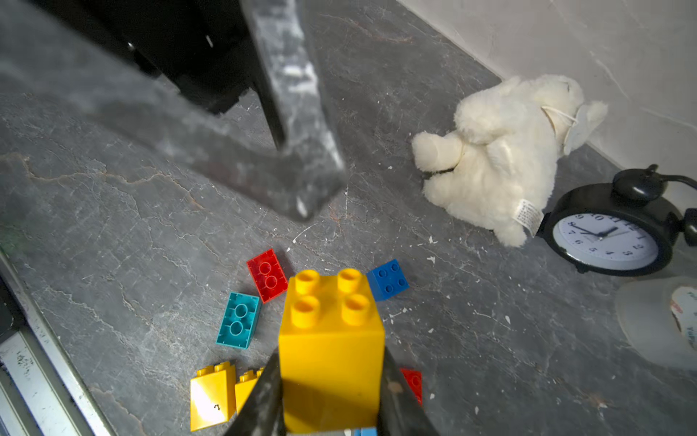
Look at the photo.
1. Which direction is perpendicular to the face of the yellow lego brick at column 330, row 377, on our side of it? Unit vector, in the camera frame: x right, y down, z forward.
[0.05, 0.22, -0.98]
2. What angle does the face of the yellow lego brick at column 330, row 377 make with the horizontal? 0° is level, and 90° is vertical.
33 degrees
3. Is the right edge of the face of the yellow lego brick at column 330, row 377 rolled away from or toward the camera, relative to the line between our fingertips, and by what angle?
away from the camera by 1 degree
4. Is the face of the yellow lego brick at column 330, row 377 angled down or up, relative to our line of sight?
down
